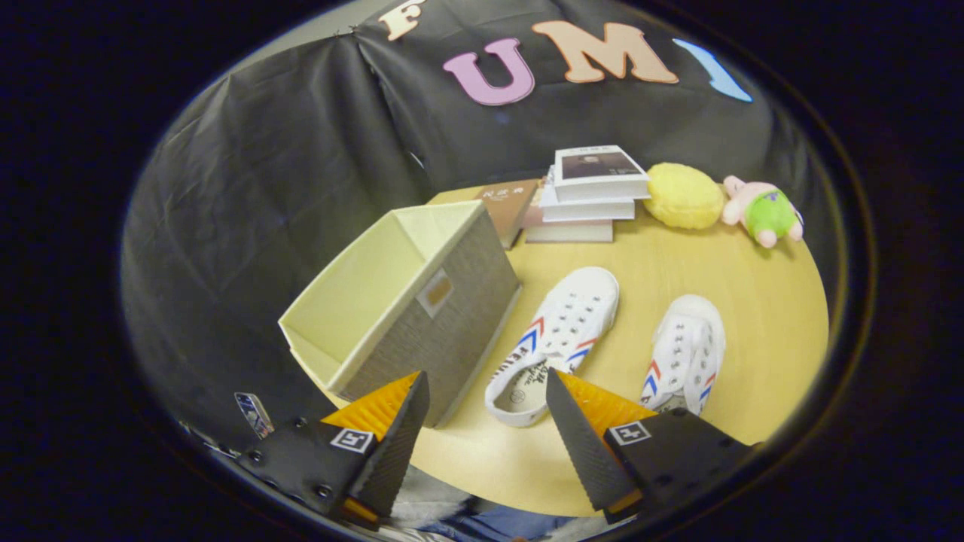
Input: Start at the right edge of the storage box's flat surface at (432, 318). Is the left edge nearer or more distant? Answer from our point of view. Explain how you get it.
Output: Normal (right, down, forward): x=0.84, y=0.10, z=-0.53
Result: Nearer.
